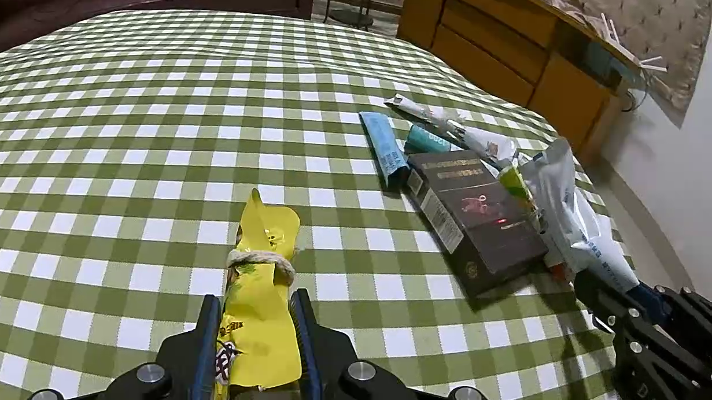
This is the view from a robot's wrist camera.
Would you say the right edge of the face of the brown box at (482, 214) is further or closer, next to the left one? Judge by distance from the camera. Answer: further
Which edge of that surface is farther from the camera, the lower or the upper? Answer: the upper edge
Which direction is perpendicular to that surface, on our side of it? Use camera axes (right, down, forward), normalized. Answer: (0.20, -0.69, -0.70)
